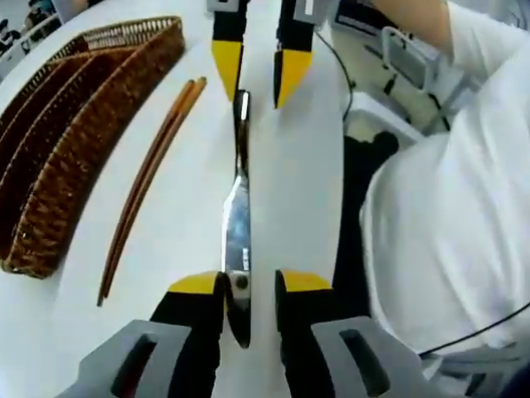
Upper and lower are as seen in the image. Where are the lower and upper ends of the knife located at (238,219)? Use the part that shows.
(235,347) and (242,89)

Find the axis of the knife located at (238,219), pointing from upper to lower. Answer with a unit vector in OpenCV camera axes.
[0.02, 0.92, -0.38]

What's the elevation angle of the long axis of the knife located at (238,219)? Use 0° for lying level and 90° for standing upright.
0°.

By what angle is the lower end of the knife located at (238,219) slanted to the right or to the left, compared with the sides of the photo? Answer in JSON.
{"direction": "left", "degrees": 2}

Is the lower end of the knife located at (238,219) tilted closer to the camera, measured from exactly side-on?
Yes.

